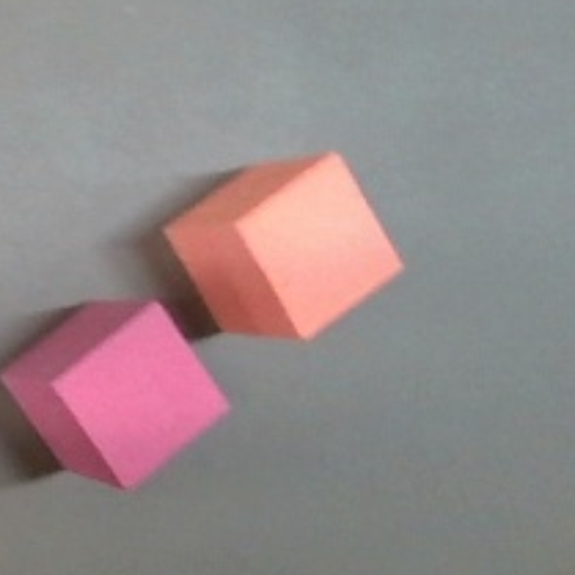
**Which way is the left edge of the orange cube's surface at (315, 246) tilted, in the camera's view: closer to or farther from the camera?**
closer

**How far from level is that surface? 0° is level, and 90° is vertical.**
1°

